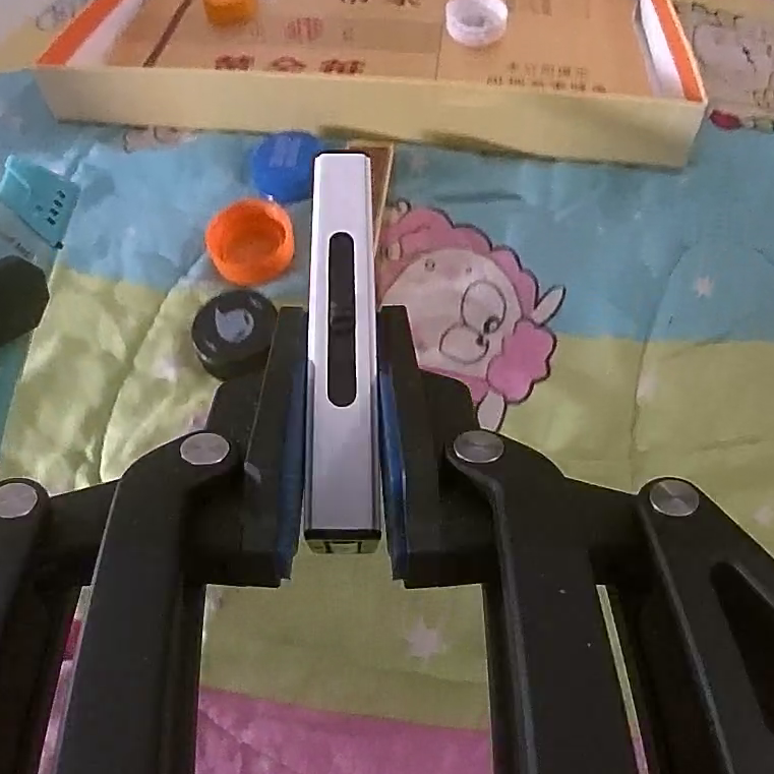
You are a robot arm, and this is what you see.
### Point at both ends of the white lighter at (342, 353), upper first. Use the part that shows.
(343, 153) and (340, 552)

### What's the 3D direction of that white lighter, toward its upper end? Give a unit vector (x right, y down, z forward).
x=-0.03, y=-0.94, z=0.33

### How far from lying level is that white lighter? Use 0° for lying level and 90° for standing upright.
7 degrees.

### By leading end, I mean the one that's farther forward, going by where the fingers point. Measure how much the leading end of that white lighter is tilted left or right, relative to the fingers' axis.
0 degrees.

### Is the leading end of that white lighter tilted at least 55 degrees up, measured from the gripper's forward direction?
No.

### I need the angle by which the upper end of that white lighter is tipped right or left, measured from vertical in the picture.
0 degrees.

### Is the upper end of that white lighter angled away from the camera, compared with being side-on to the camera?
Yes.

